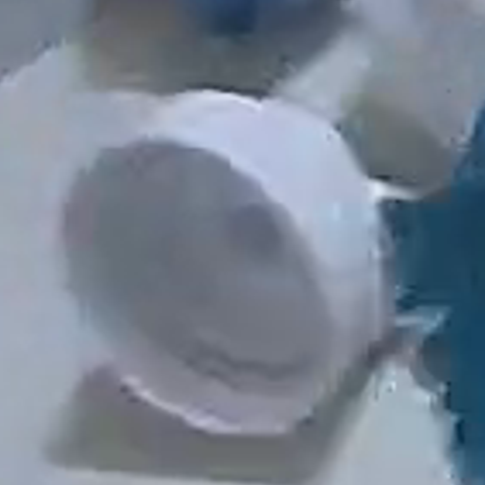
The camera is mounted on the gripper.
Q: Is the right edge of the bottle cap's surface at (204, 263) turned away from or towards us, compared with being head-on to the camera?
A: towards us
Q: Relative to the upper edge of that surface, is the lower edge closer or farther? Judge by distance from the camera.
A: farther
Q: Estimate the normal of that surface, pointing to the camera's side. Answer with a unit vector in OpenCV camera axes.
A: x=-0.28, y=0.60, z=-0.75
